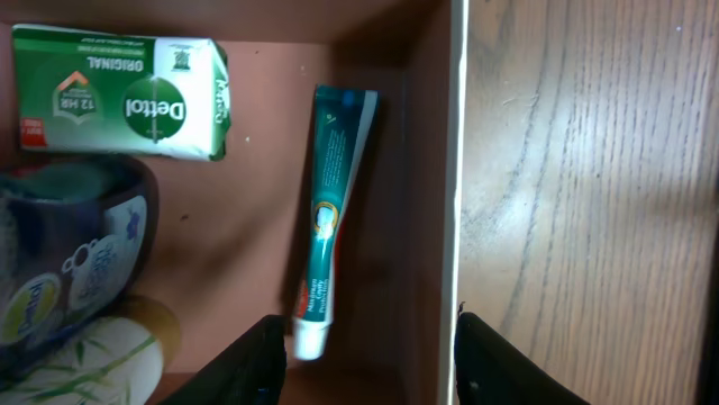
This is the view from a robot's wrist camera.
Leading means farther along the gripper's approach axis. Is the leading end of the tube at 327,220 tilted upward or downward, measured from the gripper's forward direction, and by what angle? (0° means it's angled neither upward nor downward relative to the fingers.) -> Up by 65 deg.
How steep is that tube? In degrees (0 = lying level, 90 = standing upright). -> 6 deg.
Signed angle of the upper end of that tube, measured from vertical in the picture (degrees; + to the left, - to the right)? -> -9
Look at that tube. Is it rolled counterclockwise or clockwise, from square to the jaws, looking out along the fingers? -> CW.
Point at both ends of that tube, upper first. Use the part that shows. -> 348,86 and 306,360
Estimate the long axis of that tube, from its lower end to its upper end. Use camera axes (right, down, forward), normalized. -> [0.15, -0.99, -0.02]
